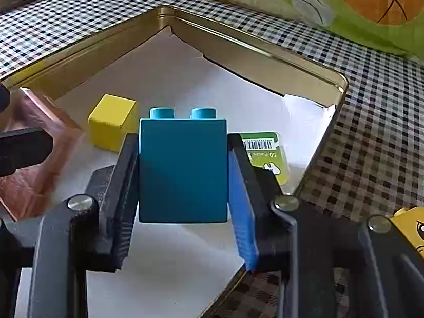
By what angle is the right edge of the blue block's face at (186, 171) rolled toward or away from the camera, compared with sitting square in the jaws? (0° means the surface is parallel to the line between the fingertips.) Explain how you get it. Normal (right, down, forward): (0.07, 0.07, -1.00)
Line between the fingertips: (0.99, -0.01, 0.10)
Result: Toward by 2°
